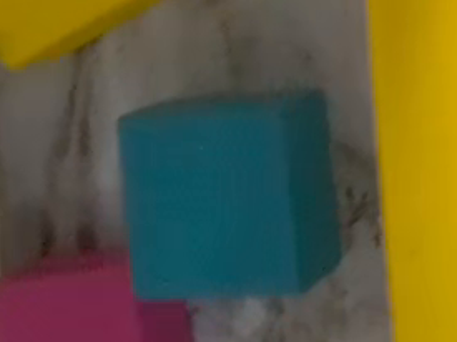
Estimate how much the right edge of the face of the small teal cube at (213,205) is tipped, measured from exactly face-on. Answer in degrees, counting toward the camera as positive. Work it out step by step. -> Normal (right, down, forward): (-0.44, 0.24, -0.87)
Result: 27
